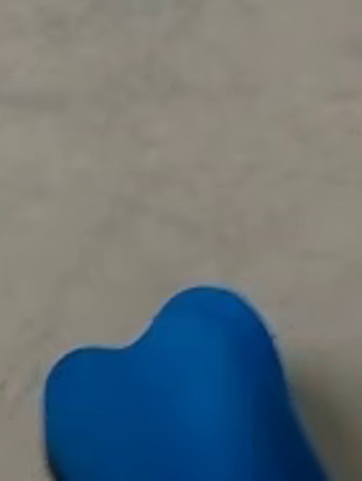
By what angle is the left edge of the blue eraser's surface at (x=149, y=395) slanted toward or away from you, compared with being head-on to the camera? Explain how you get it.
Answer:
Normal (right, down, forward): (-0.39, -0.43, -0.81)
Result: 26 degrees away from me
